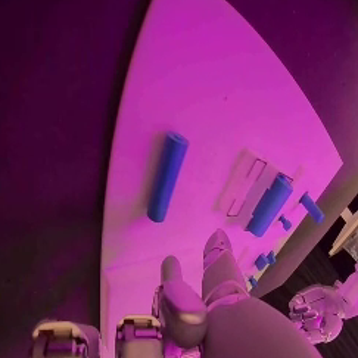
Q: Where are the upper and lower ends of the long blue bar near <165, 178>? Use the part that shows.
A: <179, 134> and <153, 221>
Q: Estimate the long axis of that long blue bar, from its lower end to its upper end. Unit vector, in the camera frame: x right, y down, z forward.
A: x=0.34, y=-0.85, z=-0.40
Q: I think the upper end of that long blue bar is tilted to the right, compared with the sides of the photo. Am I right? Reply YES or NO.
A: YES
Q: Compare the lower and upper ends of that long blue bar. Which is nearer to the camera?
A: upper
